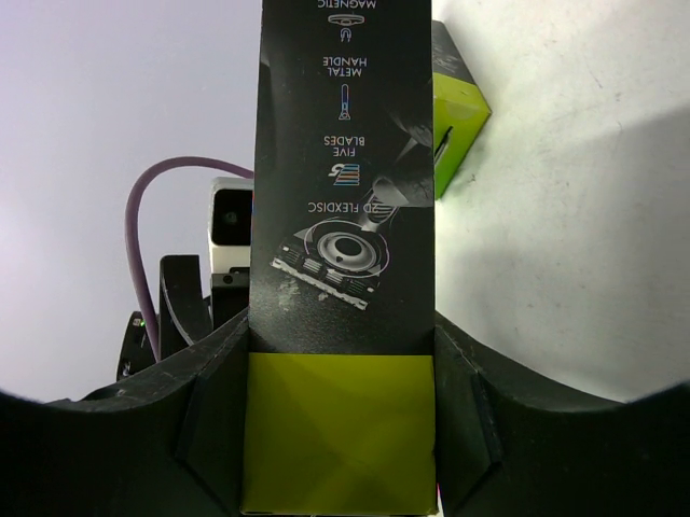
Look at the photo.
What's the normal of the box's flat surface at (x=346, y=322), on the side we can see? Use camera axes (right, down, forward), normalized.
x=-0.02, y=-0.16, z=-0.99
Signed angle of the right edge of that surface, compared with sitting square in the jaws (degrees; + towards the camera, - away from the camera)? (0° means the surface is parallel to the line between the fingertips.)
2
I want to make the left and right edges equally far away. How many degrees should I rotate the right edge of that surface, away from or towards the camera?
Turn it 1° away from the camera.
